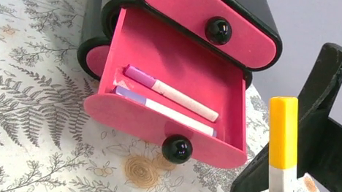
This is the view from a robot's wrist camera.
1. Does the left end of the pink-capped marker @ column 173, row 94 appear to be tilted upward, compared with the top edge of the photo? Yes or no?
Yes.
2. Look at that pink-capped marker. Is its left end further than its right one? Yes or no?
No.
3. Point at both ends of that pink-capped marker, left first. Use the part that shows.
column 124, row 68 and column 217, row 118
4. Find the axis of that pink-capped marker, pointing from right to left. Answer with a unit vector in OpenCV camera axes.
(-0.84, -0.46, -0.29)
